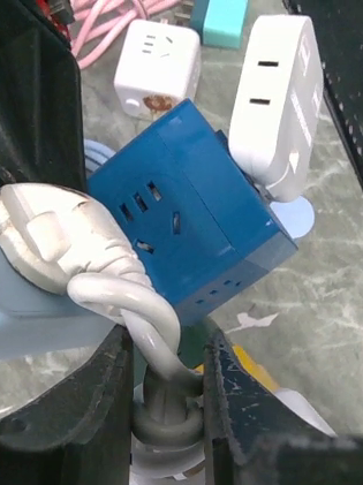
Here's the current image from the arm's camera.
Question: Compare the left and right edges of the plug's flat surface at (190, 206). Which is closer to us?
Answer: The right edge.

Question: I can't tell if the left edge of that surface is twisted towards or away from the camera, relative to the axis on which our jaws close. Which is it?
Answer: Away from the camera.

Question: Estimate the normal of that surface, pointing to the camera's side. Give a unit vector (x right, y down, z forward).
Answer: (-0.29, -0.07, -0.96)

